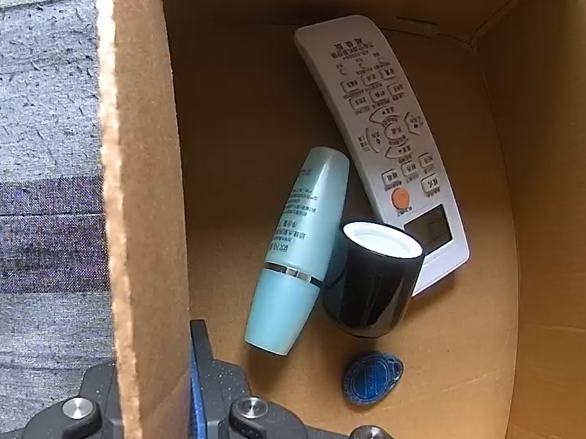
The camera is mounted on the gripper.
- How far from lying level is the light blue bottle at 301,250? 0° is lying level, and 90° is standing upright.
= 3°
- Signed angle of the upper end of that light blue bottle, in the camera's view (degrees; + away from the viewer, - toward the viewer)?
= 11
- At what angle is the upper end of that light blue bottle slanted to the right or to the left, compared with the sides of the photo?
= 19° to the right
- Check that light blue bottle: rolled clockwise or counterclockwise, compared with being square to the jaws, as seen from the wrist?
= Clockwise
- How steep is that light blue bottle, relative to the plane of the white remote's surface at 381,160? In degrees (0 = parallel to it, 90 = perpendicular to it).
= 6°
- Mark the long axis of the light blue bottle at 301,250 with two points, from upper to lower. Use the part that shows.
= 332,148 and 264,349
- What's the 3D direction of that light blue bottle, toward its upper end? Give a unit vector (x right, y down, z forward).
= x=0.31, y=-0.92, z=0.25
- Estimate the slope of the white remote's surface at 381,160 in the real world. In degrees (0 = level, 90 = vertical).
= 5°
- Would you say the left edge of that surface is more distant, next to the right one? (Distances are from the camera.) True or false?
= False
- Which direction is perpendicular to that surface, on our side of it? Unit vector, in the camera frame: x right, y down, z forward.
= x=0.33, y=-0.03, z=-0.94
